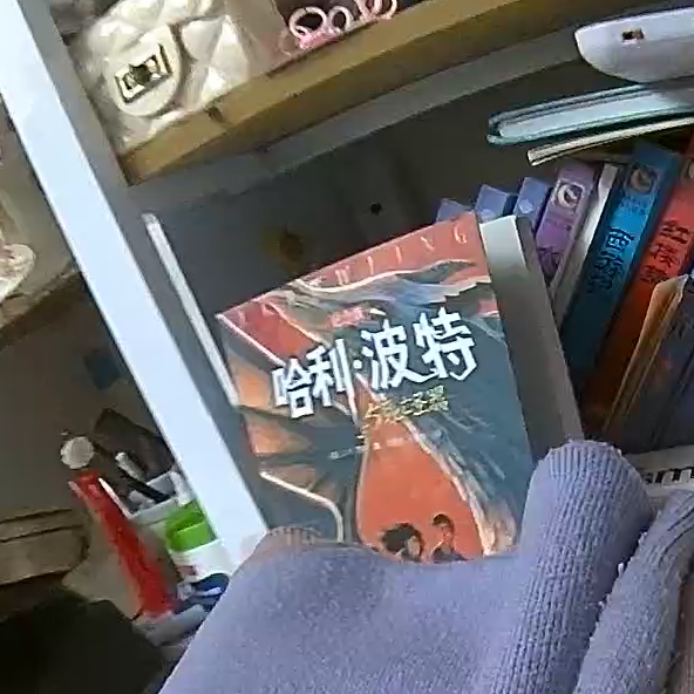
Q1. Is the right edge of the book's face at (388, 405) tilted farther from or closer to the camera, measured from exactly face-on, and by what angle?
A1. 40° closer

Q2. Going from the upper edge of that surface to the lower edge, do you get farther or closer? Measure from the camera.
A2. Farther

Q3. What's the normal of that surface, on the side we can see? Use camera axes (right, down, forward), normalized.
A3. (-0.67, 0.13, -0.73)

